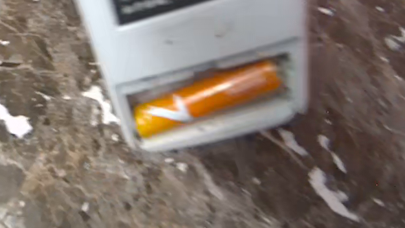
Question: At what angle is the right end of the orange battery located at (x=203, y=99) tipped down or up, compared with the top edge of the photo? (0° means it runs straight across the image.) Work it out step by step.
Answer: Ends: right (x=278, y=70); left (x=134, y=125)
Result: 21 degrees up.

